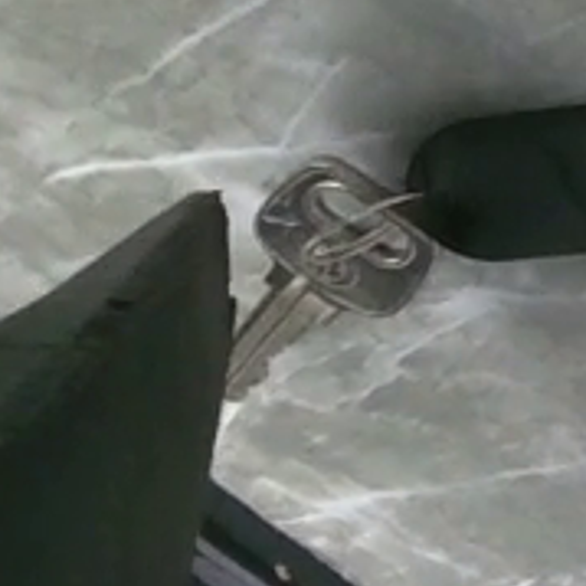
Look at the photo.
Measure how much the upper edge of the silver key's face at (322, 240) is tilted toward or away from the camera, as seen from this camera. 37 deg toward
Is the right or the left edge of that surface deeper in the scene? left
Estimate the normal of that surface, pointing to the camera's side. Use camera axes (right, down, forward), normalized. (-0.30, 0.61, -0.73)
